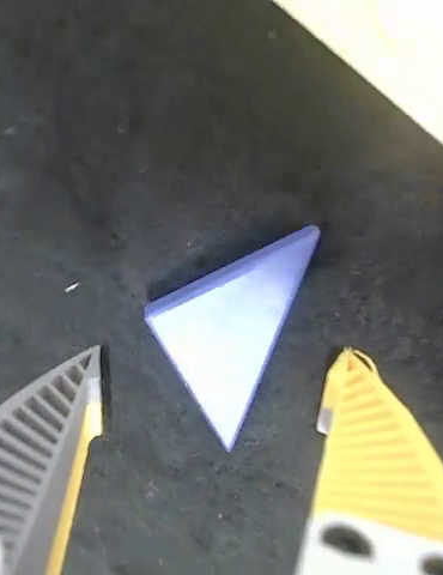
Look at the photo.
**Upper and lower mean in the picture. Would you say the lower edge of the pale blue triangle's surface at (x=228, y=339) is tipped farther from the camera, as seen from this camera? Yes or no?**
Yes.

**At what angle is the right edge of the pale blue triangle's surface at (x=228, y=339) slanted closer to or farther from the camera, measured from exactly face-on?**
Farther from the camera by 4 degrees.

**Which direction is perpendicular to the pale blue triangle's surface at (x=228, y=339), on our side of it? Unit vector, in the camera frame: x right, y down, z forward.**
(0.05, 0.41, -0.91)

